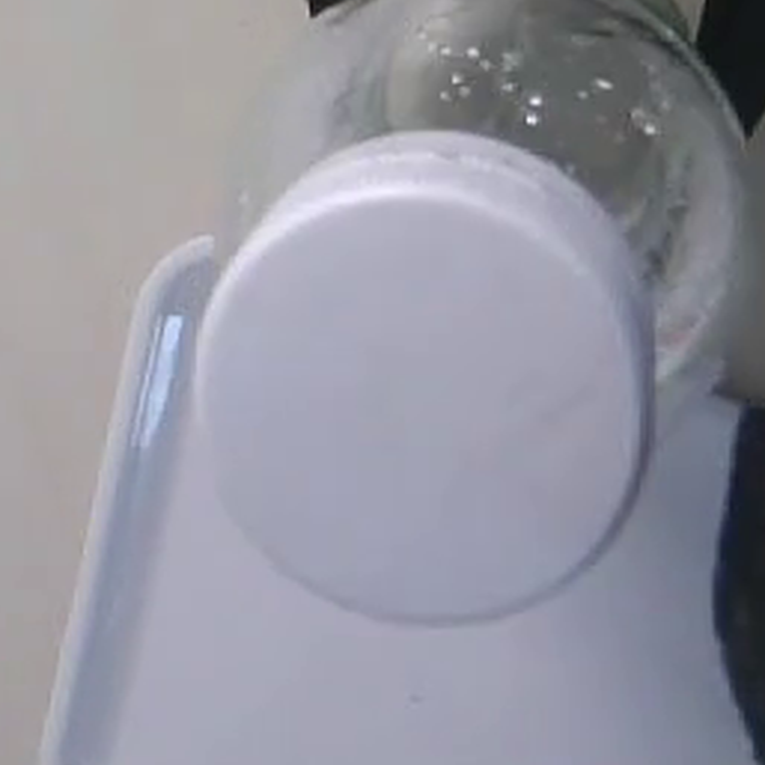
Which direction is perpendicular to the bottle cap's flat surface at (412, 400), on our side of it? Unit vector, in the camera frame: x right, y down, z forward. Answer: (-0.25, 0.24, -0.94)
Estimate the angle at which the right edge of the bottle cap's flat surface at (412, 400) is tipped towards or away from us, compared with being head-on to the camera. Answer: Towards by 14°
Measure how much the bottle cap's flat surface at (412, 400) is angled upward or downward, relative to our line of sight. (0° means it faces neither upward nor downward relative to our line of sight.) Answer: Down by 15°
